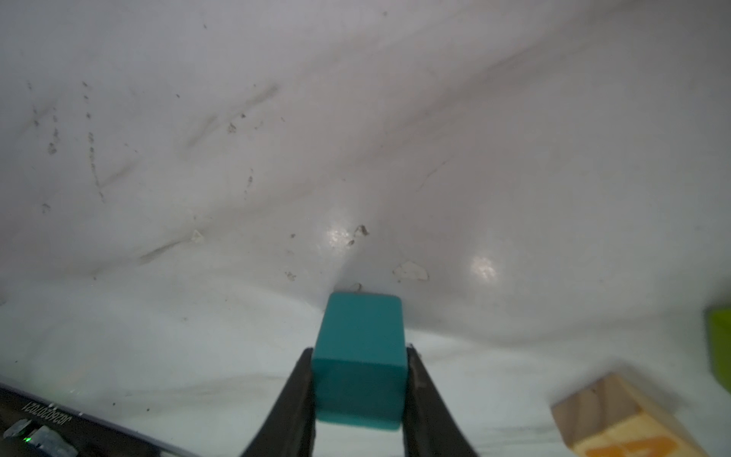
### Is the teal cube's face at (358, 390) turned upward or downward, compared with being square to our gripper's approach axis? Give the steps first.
Normal (right, down, forward): x=-0.05, y=0.22, z=-0.97
Fingers: x=-0.04, y=-0.49, z=0.87
Result: up

